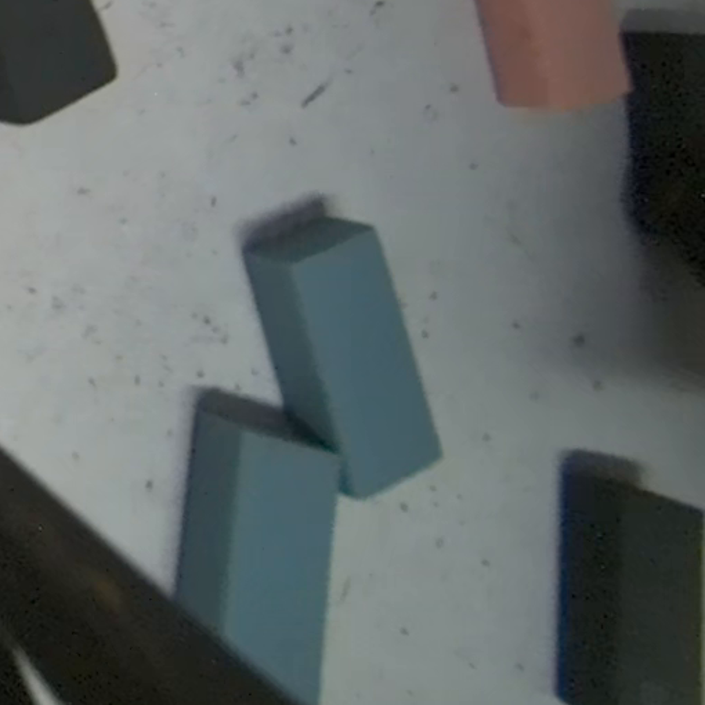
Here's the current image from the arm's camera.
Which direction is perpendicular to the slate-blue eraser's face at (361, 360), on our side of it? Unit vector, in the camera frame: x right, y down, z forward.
x=0.81, y=0.19, z=-0.55
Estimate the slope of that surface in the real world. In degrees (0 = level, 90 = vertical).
1°
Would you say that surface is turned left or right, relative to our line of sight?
right
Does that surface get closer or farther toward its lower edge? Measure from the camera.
farther
